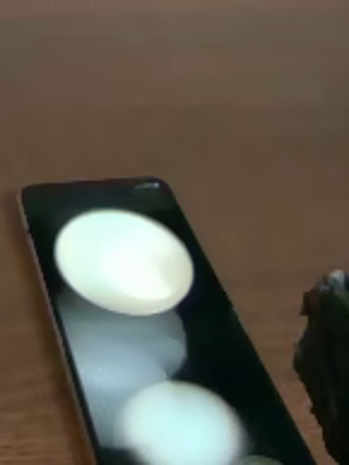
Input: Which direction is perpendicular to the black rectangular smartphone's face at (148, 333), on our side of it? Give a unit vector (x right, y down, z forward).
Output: [0.22, -0.68, -0.70]
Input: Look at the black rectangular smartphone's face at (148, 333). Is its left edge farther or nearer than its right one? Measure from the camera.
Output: nearer
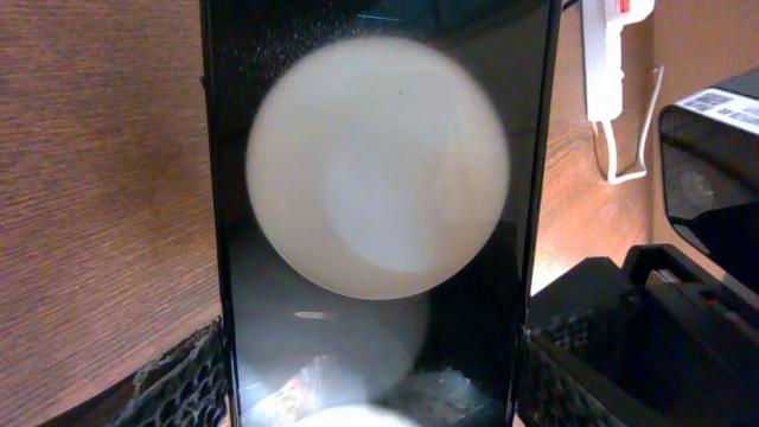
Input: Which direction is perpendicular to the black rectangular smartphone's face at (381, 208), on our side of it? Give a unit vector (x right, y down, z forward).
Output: [0.08, 0.22, -0.97]
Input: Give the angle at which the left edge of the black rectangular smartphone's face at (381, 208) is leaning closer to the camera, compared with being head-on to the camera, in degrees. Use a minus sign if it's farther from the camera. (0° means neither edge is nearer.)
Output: 5
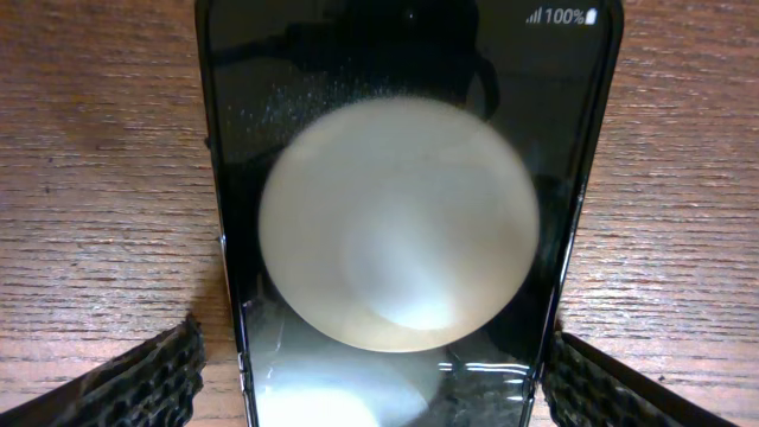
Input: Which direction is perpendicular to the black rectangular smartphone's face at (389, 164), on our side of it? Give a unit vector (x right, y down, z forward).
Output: [0.00, 0.29, -0.96]
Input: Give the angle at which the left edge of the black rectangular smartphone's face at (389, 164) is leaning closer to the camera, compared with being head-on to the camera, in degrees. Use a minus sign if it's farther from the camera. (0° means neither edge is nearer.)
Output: 2
